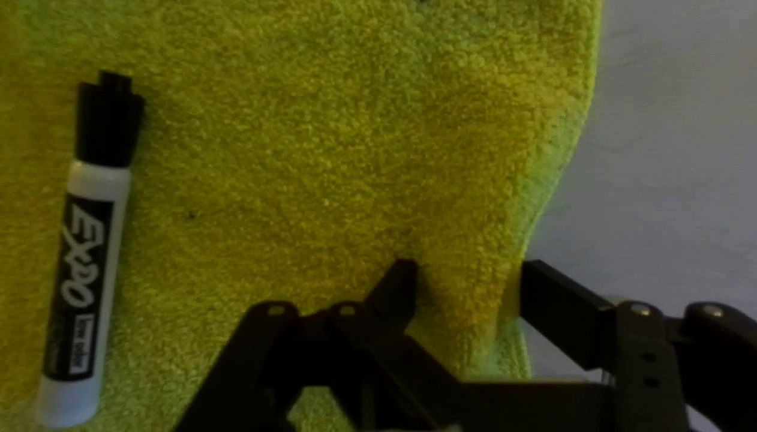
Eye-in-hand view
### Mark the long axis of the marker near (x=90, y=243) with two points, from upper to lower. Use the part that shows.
(x=112, y=73) and (x=65, y=427)

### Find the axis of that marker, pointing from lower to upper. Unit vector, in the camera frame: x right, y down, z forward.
[0.24, -0.96, -0.17]

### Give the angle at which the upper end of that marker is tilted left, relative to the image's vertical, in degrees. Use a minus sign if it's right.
-8

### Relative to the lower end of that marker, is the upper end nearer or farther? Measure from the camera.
nearer

